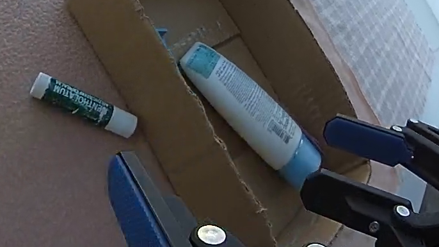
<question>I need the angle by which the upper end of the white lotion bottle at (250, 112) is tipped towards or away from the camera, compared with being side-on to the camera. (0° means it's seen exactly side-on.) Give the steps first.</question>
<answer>Ends: upper (186, 51); lower (311, 176)
Axis, lower to upper (right, down, forward): (-0.72, -0.68, -0.13)
Result: 11° towards the camera.</answer>
